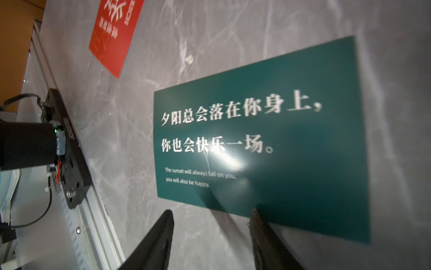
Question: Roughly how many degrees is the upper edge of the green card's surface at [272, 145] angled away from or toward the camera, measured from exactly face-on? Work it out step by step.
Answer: Normal (right, down, forward): [-0.47, 0.02, -0.88]
Result: Toward the camera by 5°

